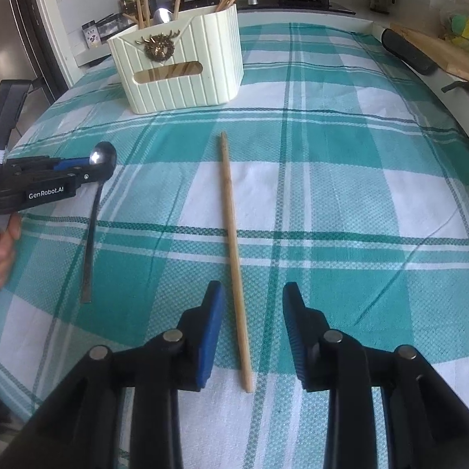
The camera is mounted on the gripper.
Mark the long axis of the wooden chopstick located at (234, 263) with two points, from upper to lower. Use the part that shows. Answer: (223, 131) and (250, 392)
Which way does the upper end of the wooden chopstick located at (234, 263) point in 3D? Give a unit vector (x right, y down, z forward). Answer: (-0.09, -0.84, 0.54)
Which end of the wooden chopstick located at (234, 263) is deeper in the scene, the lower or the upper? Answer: The upper end.
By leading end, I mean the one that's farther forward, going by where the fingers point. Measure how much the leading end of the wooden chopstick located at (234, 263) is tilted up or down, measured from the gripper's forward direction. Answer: Up by 40 degrees.
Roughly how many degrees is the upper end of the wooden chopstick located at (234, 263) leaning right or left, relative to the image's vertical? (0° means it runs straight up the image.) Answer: Left by 6 degrees.
